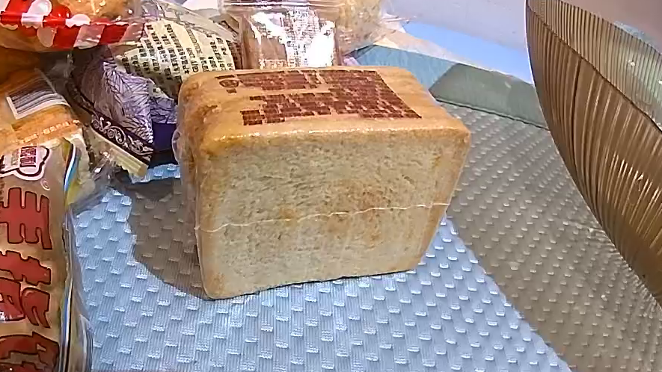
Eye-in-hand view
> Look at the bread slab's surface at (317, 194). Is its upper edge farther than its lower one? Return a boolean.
false
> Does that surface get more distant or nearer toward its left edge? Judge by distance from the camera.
nearer
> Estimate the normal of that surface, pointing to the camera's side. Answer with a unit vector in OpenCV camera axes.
[0.34, 0.59, -0.73]
